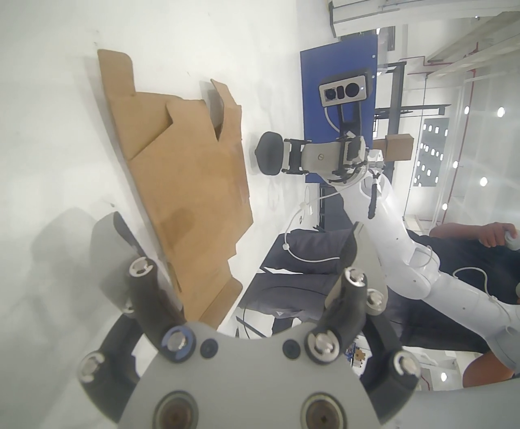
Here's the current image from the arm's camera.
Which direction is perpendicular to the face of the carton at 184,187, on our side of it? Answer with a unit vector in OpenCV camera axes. x=0.88, y=0.10, z=-0.46
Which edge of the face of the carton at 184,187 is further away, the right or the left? the right edge
